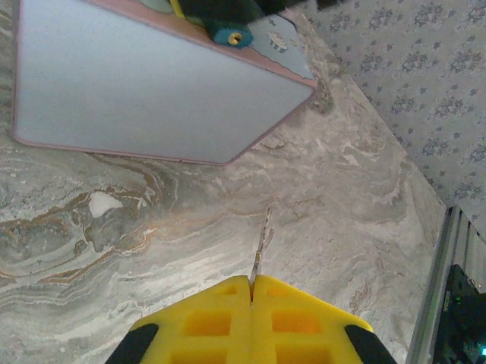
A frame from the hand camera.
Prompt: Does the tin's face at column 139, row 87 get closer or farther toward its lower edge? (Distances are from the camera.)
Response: Farther.

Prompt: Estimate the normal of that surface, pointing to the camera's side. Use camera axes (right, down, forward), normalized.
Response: (0.18, 0.91, -0.36)

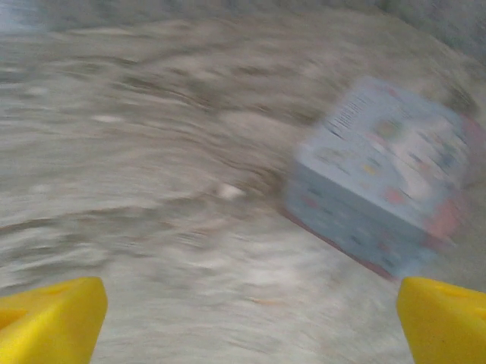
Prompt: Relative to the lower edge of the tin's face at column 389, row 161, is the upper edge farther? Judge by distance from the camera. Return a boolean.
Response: True

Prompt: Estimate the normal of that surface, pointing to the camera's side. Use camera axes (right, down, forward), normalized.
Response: (0.07, -0.65, -0.76)

